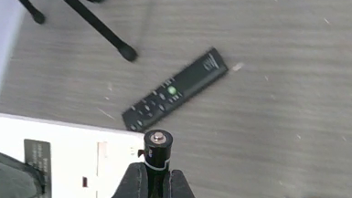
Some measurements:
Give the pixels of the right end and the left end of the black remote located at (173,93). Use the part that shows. (222,58) and (126,127)
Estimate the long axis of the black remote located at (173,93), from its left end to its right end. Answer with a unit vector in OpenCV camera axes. [0.79, -0.57, -0.24]
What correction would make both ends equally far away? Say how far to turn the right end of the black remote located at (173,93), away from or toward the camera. Turn it away from the camera by 14 degrees.
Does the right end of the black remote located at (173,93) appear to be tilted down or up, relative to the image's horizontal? Up.
